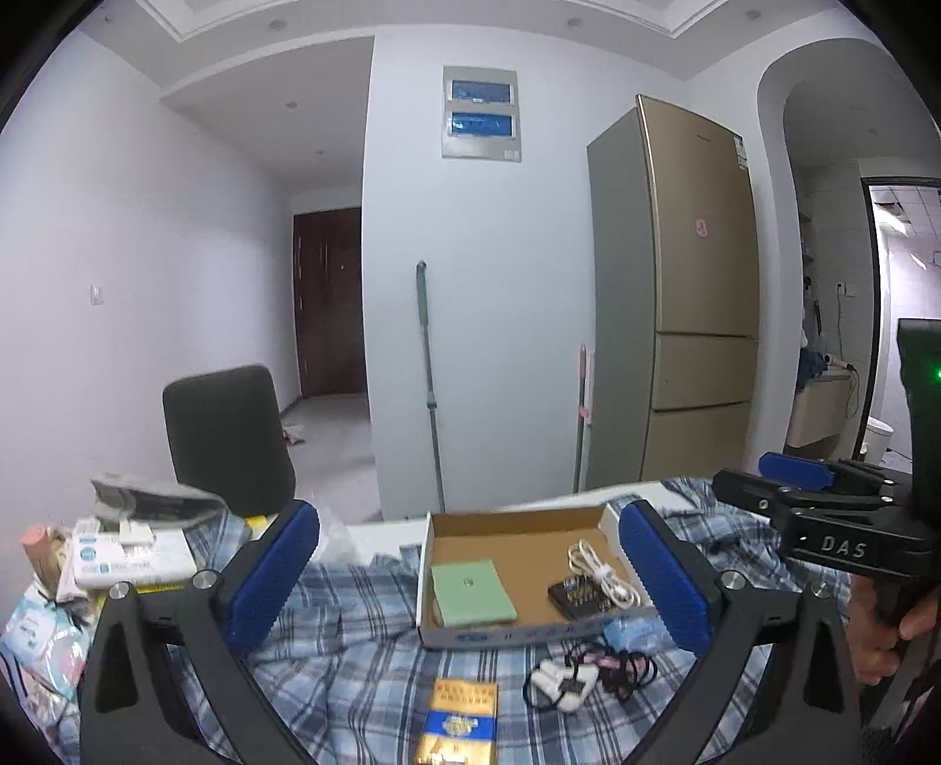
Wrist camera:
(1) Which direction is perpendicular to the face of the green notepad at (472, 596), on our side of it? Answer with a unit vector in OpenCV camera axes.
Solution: x=0.04, y=-0.99, z=-0.16
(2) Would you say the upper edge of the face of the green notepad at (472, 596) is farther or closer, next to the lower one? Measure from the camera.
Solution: Farther
